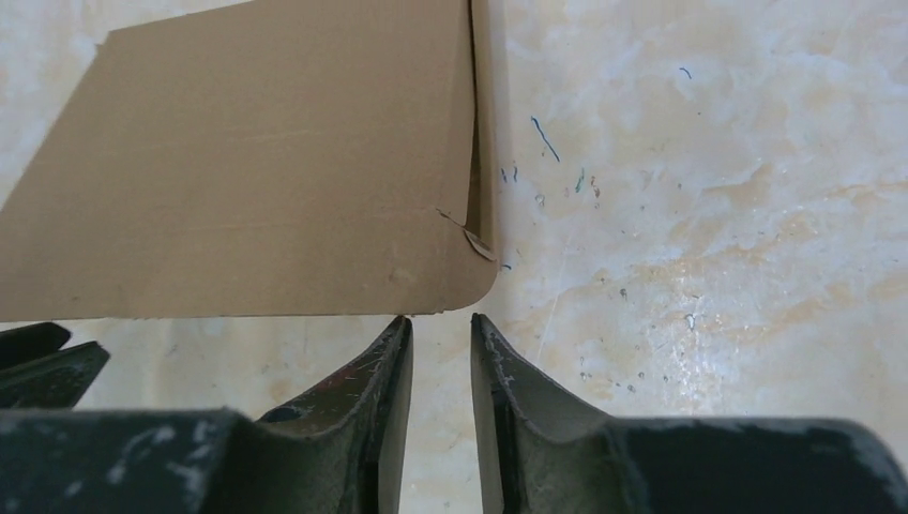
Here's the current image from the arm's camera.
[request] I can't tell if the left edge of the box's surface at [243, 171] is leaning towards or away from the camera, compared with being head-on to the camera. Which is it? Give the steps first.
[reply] Normal (right, down, forward): [-0.22, -0.44, -0.87]
Result: Away from the camera
